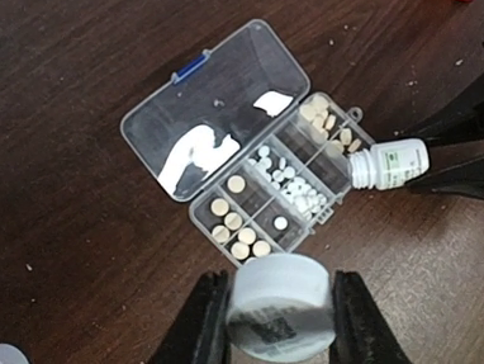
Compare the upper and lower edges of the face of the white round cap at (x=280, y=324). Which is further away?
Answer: the lower edge
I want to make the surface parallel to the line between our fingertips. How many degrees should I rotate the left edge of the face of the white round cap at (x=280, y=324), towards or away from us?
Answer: turn it 2° towards us
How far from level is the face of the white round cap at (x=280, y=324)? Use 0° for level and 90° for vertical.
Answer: 48°
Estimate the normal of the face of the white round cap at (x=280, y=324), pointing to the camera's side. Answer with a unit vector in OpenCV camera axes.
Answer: (-0.12, 0.54, -0.83)
